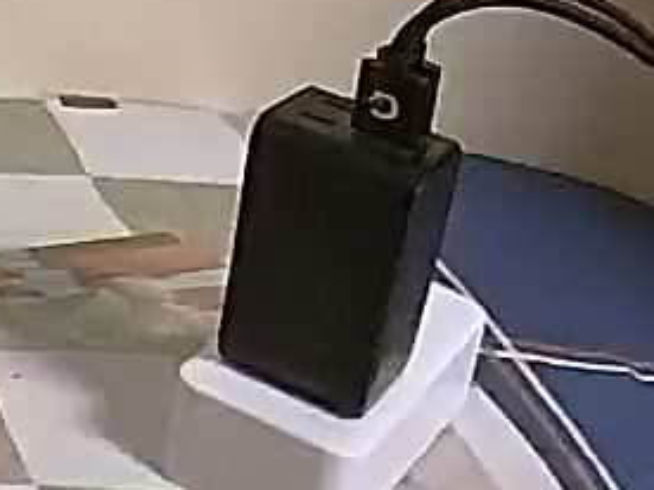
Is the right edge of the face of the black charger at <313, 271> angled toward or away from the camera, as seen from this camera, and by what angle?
20° toward the camera.
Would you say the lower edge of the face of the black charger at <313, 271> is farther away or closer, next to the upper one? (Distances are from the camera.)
Farther away.
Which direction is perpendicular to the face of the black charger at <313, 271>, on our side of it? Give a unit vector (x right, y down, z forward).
[-0.30, 0.33, -0.89]
